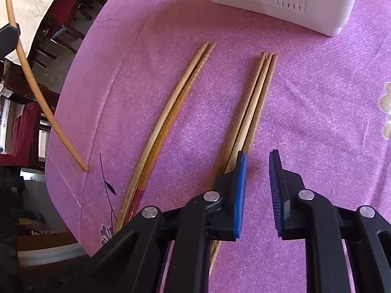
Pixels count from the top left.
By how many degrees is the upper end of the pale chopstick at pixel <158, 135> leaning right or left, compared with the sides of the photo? right by 25°
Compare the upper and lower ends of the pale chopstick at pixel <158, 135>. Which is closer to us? the upper end
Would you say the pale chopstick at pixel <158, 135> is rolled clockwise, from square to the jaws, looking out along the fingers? yes
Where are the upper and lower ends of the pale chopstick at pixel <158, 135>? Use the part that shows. <211, 41> and <120, 234>
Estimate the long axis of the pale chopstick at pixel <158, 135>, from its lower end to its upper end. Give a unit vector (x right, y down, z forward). x=0.46, y=-0.87, z=-0.17
